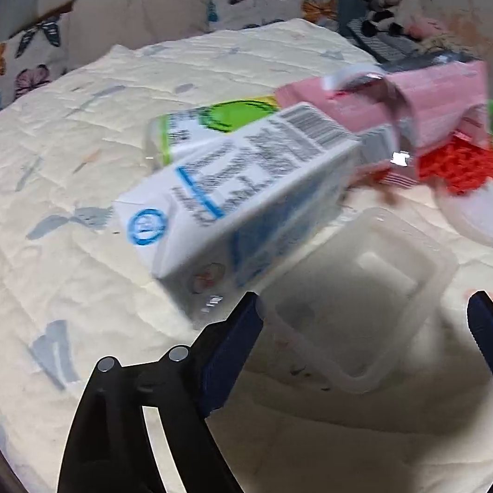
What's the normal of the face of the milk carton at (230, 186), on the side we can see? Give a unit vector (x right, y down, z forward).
[-0.04, -0.48, -0.88]
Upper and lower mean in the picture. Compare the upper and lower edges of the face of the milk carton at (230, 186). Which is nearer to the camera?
The lower edge.
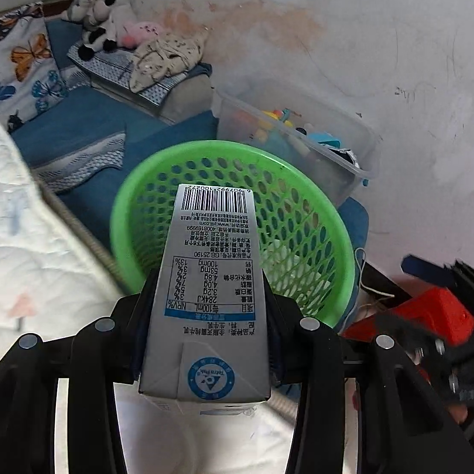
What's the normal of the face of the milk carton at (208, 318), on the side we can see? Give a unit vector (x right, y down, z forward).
[0.07, -0.70, -0.71]
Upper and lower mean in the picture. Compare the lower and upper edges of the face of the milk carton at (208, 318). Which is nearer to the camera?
The lower edge.
